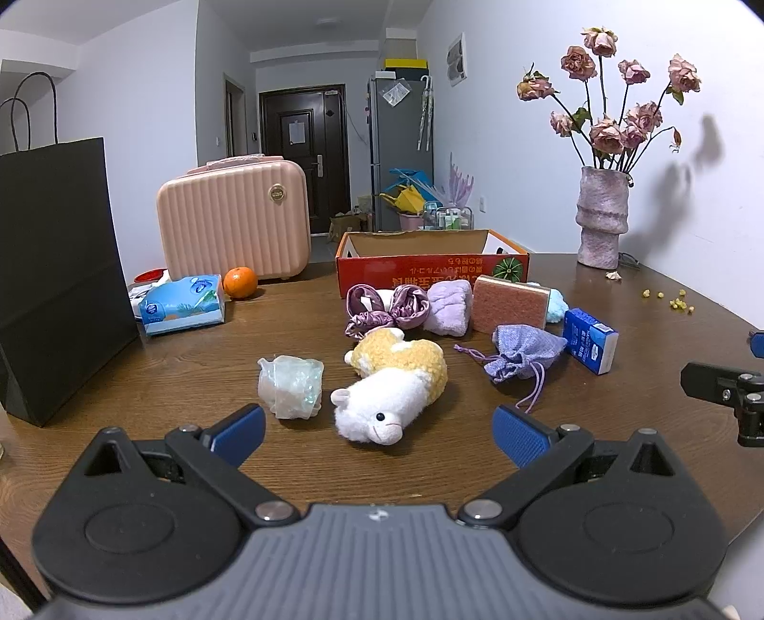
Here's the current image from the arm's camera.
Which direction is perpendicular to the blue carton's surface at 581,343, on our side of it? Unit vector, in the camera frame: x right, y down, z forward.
x=-0.96, y=0.19, z=-0.18
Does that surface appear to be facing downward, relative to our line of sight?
Yes
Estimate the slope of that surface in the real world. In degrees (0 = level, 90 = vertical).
86 deg
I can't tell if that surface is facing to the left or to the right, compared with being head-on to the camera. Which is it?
To the left
